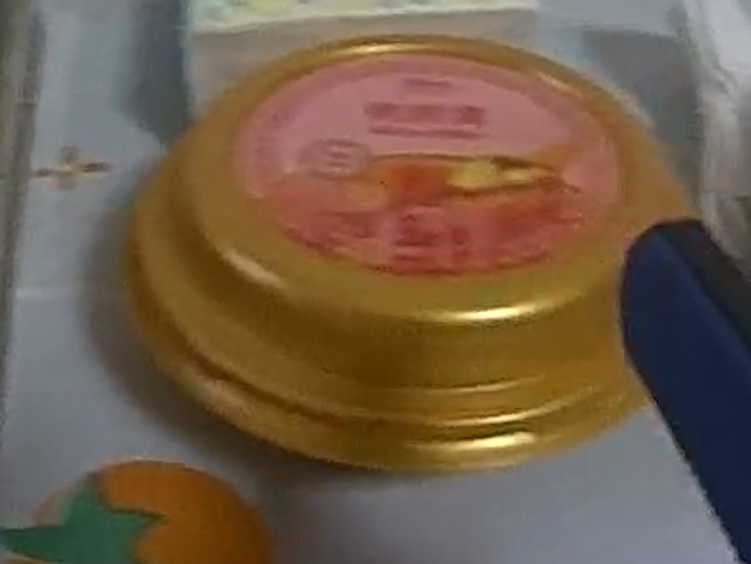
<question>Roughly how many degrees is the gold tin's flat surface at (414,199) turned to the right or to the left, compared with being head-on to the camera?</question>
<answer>right by 6°</answer>
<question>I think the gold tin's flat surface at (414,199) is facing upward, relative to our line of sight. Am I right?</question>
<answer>yes</answer>
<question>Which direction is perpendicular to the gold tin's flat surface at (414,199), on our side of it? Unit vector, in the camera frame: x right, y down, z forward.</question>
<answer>x=0.05, y=-0.74, z=-0.68</answer>
